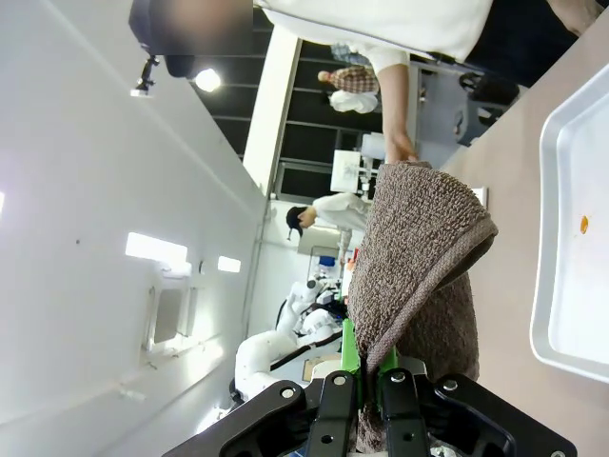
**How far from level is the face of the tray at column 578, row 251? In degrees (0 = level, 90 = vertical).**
0 degrees.

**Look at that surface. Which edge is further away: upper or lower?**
Upper.

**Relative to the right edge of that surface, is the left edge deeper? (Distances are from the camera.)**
Yes.

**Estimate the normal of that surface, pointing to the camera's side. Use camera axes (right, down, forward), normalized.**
[-0.99, -0.15, 0.07]

